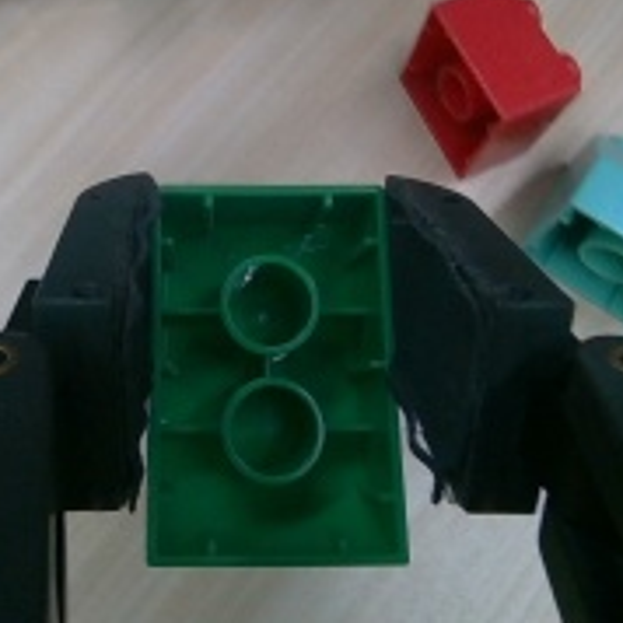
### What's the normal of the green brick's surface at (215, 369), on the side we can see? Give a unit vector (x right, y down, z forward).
(0.17, -0.21, -0.96)

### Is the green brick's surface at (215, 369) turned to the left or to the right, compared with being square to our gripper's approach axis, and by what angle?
2 deg right

